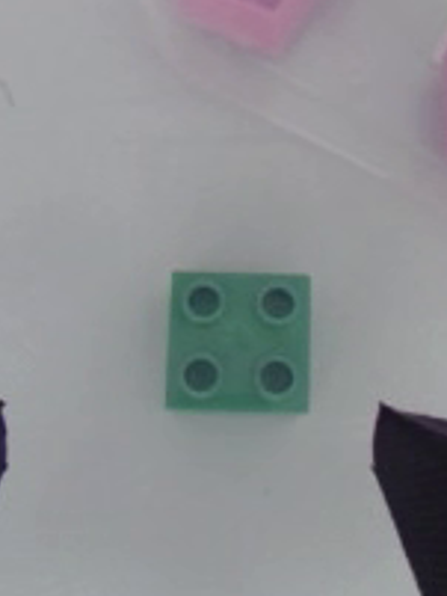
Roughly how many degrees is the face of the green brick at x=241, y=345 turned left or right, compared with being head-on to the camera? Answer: 1 degree left
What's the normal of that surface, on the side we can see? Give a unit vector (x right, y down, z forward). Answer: (-0.04, -0.18, -0.98)
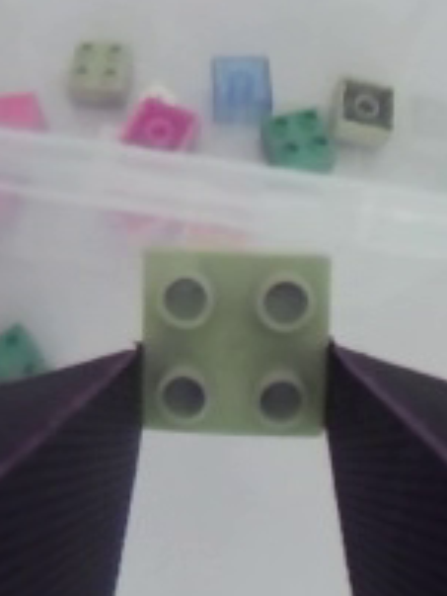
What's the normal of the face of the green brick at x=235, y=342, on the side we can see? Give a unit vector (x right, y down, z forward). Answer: (-0.06, 0.03, -1.00)
